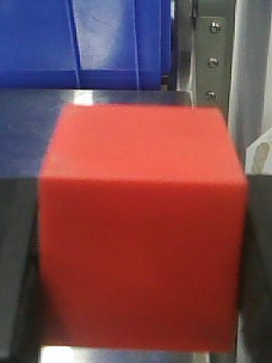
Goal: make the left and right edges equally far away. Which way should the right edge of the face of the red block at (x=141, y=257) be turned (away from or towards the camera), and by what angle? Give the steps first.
Normal (right, down, forward): [0.05, 0.60, -0.80]
Result: turn it 5° towards the camera
